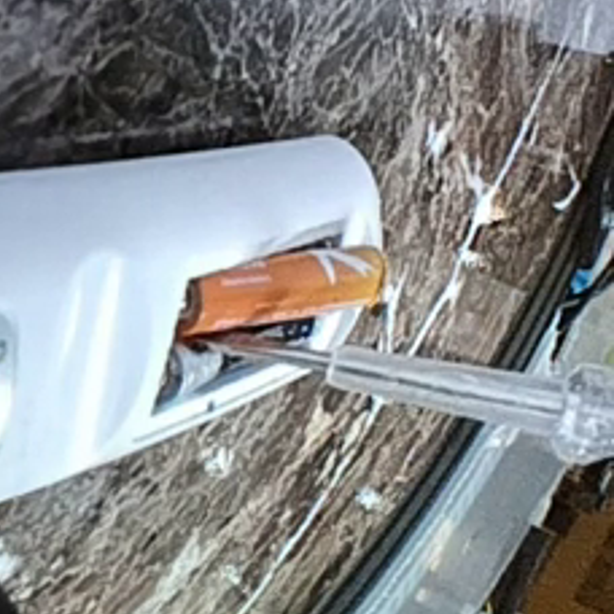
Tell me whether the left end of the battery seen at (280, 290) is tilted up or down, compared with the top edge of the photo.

Down.

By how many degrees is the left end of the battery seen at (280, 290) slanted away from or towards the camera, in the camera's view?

Towards the camera by 50 degrees.

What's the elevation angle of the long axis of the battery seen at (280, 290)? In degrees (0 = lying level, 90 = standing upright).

10 degrees.

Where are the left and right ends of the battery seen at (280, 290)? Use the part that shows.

(176, 311) and (385, 265)

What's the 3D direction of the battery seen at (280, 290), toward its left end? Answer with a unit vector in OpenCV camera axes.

x=-0.62, y=0.13, z=-0.77

